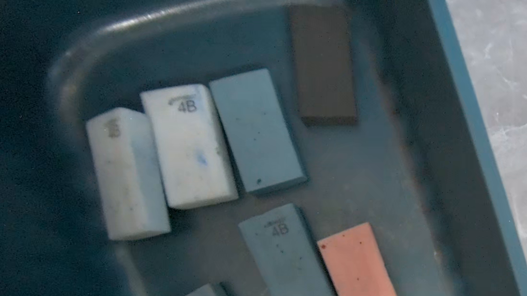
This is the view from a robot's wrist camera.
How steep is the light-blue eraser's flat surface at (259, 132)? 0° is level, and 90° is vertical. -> 1°
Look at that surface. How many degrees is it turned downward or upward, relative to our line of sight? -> up by 19°
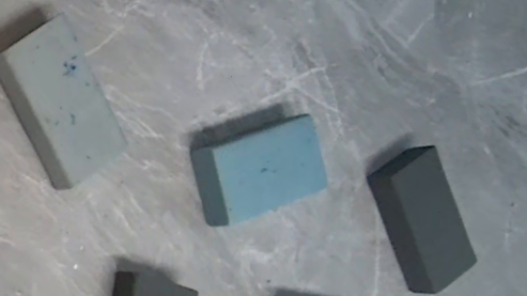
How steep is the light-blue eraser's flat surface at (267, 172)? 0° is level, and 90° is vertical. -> 1°
